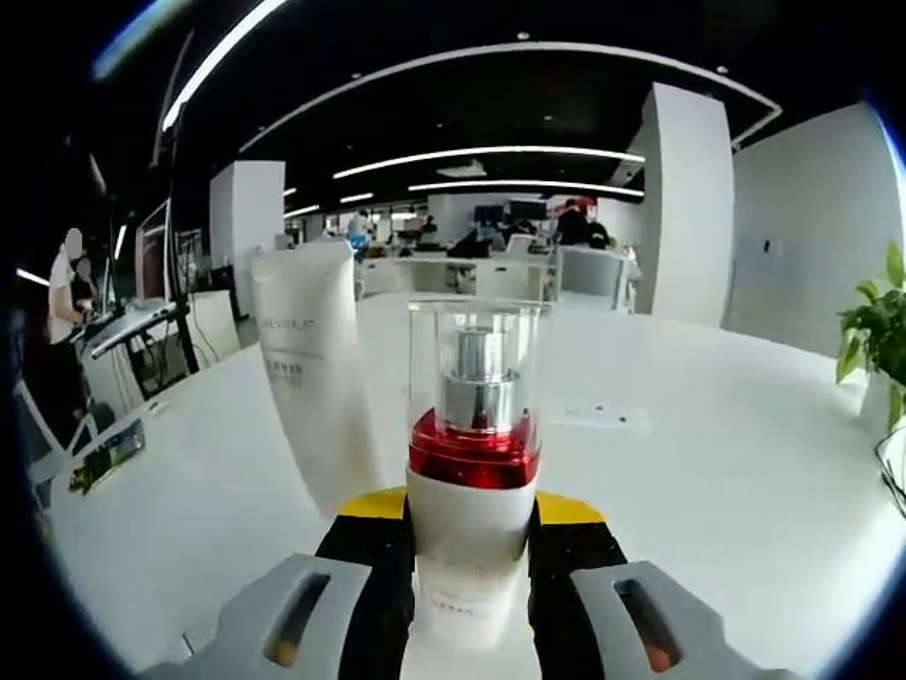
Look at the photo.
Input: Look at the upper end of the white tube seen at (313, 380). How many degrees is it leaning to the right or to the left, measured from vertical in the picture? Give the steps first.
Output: Ends: upper (292, 246); lower (355, 508)
Result: left by 14 degrees
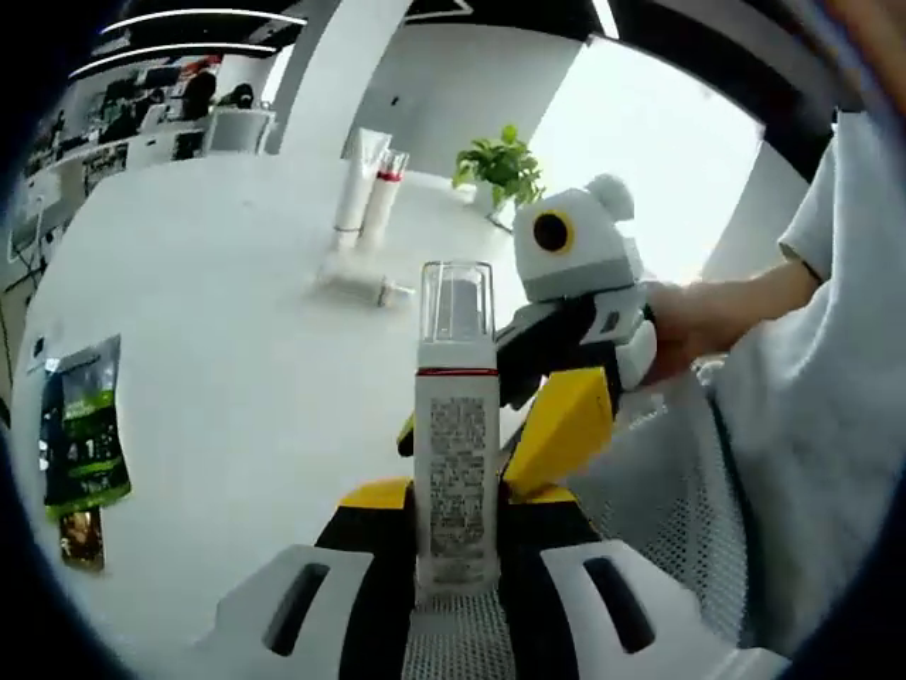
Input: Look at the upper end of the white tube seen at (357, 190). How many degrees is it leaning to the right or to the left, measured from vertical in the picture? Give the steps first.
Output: Ends: upper (376, 131); lower (341, 250)
Result: right by 16 degrees
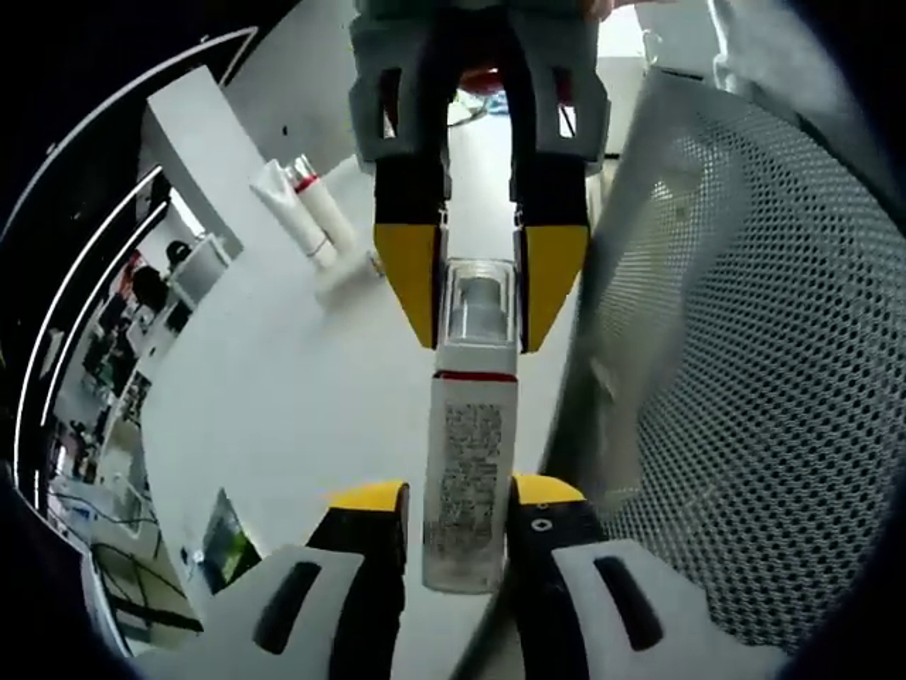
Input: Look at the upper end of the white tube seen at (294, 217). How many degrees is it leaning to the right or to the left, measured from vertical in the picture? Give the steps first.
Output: Ends: upper (259, 169); lower (331, 264)
Result: left by 37 degrees
